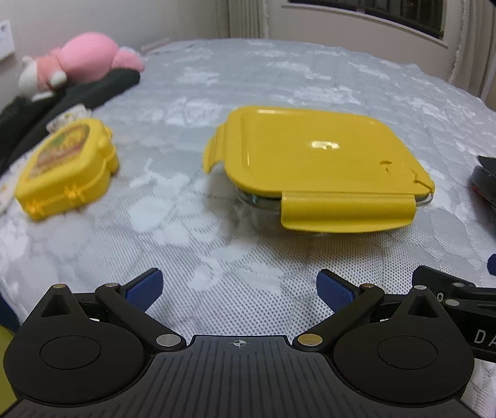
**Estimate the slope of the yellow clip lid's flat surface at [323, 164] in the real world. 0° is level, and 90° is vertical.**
3 deg.

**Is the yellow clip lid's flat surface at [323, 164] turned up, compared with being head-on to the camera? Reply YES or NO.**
YES

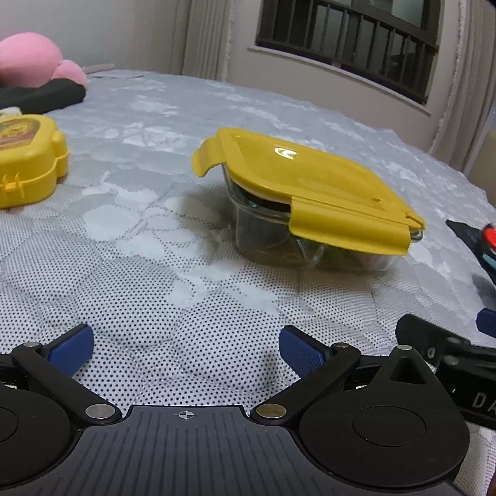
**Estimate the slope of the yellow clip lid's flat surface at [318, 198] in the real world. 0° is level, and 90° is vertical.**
3 deg.

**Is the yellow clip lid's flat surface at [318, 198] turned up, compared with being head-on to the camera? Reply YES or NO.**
YES

